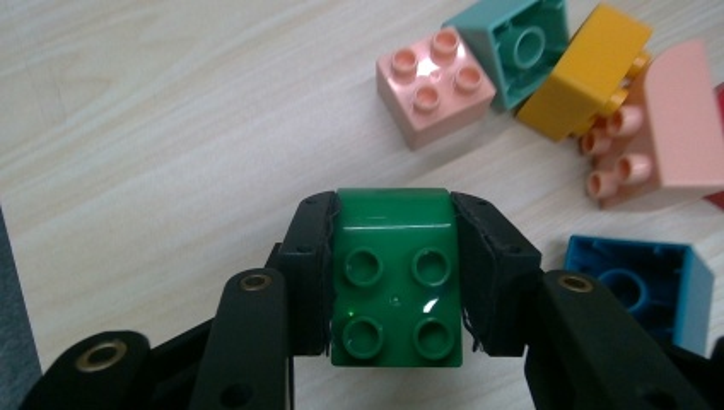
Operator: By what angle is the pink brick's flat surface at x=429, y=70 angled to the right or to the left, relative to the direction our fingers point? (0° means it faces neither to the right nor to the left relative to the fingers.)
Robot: left by 5°
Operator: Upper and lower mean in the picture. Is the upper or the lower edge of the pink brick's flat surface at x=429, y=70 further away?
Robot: upper
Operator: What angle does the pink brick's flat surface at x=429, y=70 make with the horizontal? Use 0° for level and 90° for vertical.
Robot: 3°
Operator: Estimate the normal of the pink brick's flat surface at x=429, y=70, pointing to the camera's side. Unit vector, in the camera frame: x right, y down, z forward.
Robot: x=-0.07, y=-0.18, z=-0.98
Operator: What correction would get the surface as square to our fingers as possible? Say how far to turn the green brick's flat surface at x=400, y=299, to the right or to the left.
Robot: turn it right by 1°
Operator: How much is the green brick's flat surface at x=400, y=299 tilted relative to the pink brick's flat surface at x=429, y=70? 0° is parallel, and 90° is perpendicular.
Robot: 5°
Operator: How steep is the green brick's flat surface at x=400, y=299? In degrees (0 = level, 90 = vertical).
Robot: 8°
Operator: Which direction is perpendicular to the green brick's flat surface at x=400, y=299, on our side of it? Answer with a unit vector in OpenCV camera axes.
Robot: x=-0.02, y=-0.11, z=-0.99
